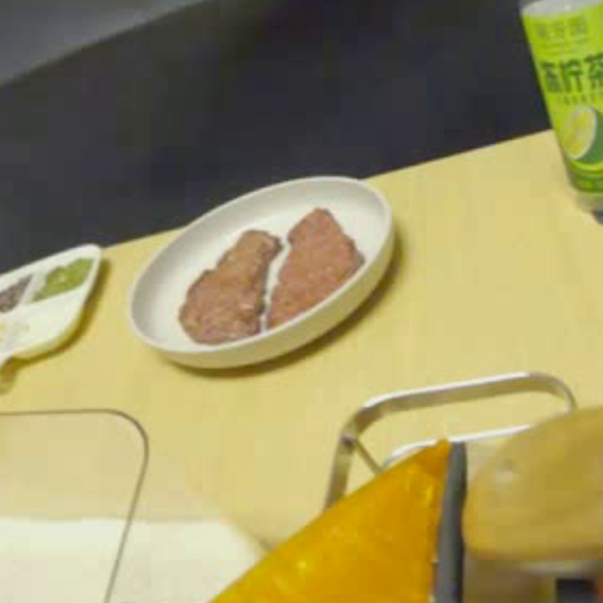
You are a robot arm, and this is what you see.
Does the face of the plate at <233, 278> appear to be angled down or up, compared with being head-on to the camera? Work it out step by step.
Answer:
Normal (right, down, forward): x=-0.45, y=-0.70, z=-0.56
Result: up
